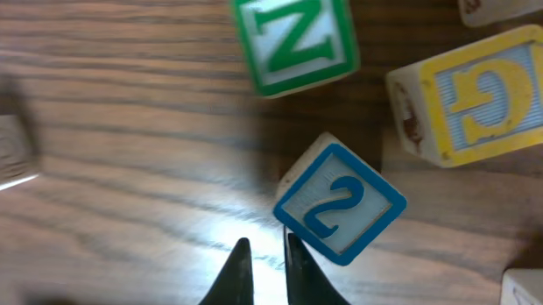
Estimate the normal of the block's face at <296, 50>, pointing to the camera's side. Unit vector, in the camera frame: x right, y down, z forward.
(-0.09, 0.17, -0.98)
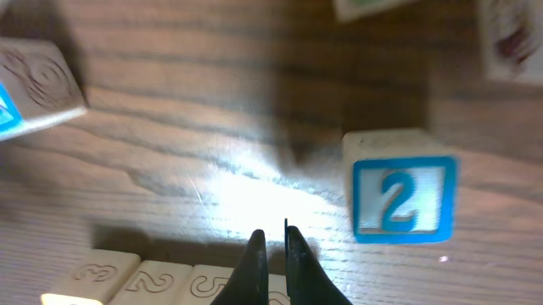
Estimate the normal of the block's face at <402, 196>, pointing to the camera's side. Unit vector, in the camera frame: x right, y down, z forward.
(-0.15, 0.31, -0.94)
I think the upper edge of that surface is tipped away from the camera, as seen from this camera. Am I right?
No
